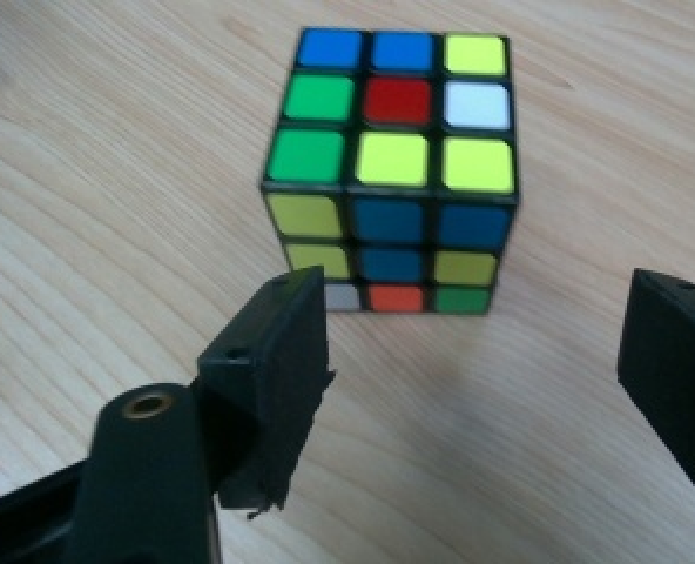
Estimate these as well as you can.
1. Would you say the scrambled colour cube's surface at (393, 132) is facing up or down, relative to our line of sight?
up
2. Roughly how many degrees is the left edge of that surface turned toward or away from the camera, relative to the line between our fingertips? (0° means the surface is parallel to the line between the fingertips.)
toward by 1°
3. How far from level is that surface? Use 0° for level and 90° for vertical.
1°
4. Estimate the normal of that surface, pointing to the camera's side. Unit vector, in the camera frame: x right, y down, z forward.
[-0.10, -0.49, -0.87]
